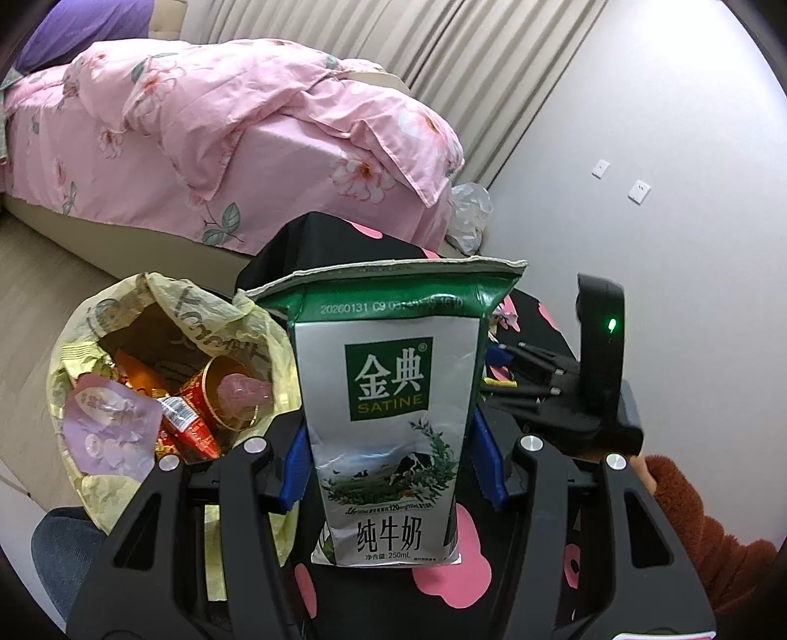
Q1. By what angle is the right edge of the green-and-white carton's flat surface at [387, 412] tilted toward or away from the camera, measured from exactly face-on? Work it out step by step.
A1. Normal (right, down, forward): x=0.07, y=0.23, z=-0.97
Result: 3° away

